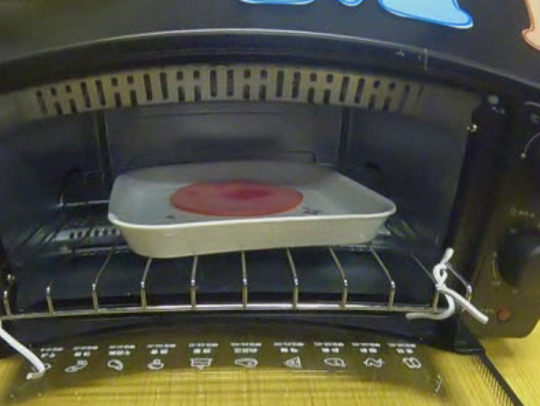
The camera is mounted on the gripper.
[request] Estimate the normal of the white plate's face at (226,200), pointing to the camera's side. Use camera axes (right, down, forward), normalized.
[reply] (0.08, -0.92, -0.38)
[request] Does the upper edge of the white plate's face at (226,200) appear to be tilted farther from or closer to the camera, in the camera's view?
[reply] Farther from the camera
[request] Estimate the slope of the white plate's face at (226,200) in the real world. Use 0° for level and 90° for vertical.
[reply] 3 degrees
